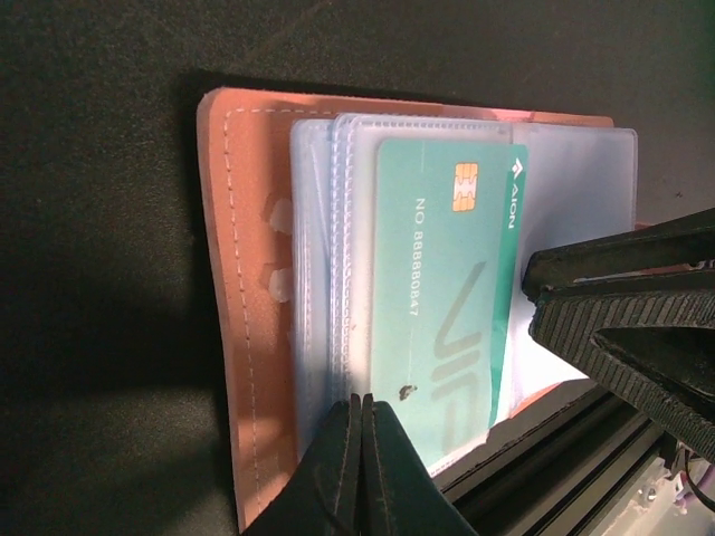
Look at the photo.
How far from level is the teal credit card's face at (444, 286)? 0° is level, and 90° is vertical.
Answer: 3°
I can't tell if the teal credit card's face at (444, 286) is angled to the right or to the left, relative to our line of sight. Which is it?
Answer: right
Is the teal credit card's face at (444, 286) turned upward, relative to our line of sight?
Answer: no
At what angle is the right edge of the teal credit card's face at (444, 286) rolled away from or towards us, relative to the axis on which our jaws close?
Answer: away by 42°
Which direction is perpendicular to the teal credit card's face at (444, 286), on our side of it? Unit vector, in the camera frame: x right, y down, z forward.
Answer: (0.65, 0.22, -0.73)
